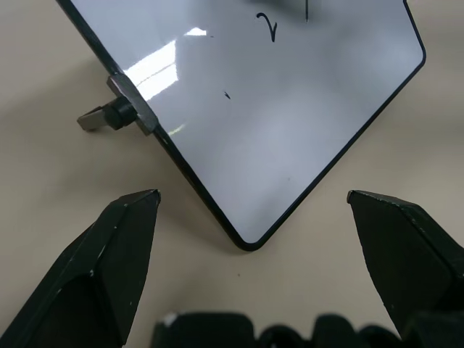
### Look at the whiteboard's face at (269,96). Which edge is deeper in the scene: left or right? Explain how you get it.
Normal (right, down, forward): x=0.48, y=-0.02, z=-0.88
Result: right

